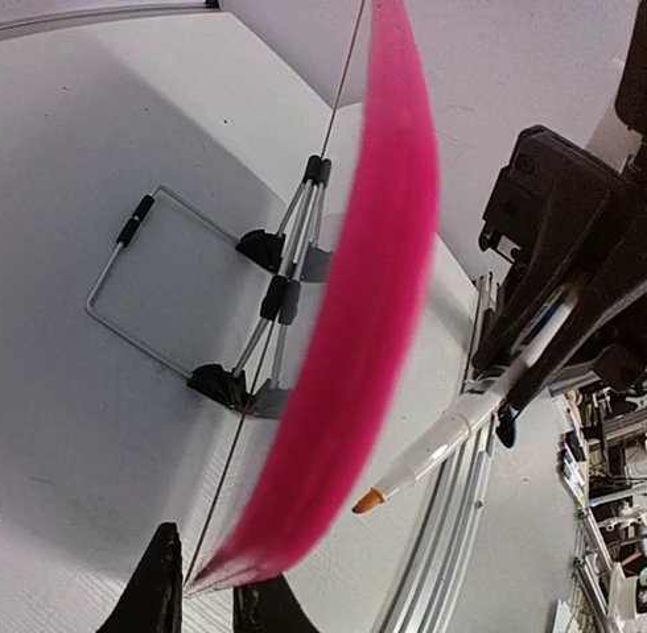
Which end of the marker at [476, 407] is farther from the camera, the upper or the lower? The upper end.
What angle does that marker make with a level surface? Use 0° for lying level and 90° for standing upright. 26 degrees.
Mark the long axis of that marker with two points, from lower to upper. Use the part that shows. [356, 515] and [581, 284]
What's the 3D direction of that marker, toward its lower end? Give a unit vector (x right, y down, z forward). (-0.75, 0.49, -0.44)
